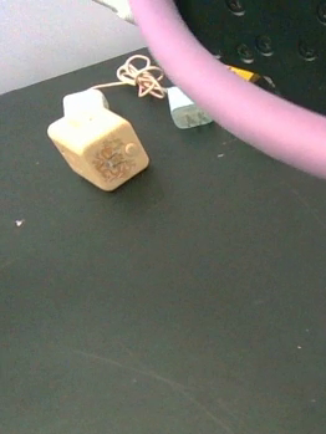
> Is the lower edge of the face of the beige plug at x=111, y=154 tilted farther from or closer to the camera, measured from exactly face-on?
Farther from the camera
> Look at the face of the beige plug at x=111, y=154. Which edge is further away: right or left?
The right edge
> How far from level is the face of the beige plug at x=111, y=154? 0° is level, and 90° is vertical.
89 degrees
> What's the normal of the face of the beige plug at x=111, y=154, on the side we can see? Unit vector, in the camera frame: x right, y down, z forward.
(0.55, 0.40, -0.74)
